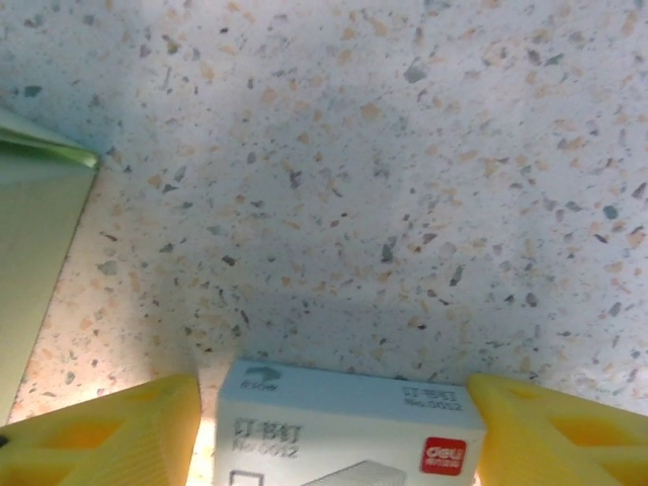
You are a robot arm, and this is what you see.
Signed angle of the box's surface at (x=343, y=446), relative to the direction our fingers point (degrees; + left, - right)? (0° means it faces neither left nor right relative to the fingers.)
1
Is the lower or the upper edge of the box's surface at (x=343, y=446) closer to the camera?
Upper
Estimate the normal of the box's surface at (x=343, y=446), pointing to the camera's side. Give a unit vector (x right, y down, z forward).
x=-0.02, y=0.20, z=-0.98
